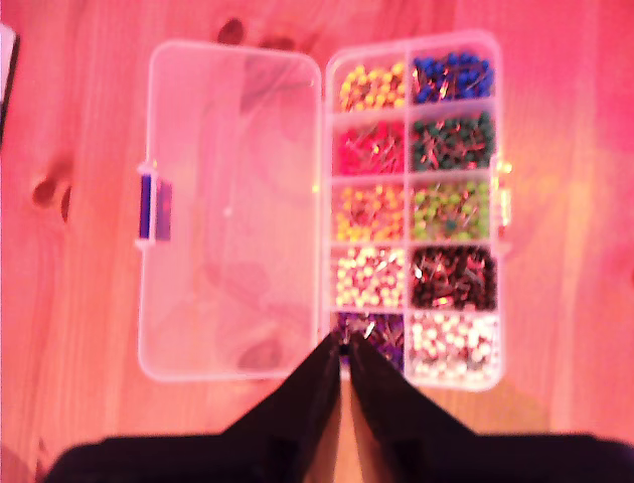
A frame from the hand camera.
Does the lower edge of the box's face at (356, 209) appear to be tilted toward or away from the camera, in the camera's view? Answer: Toward
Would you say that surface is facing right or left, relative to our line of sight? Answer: Left
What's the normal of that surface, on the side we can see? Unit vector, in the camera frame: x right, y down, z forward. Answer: (-0.41, -0.08, -0.91)
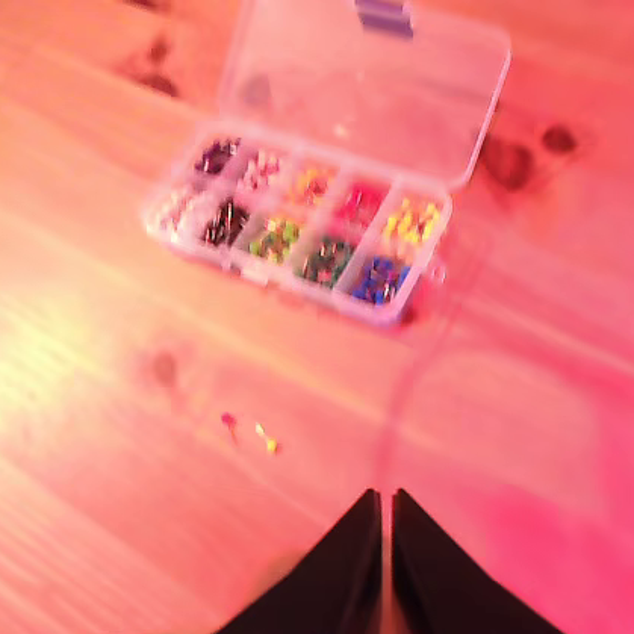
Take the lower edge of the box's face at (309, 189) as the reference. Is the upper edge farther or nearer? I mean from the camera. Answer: Farther
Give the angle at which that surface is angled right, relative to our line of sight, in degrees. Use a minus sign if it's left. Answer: -14
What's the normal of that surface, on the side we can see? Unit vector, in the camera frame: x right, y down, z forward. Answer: (-0.17, -0.54, -0.83)
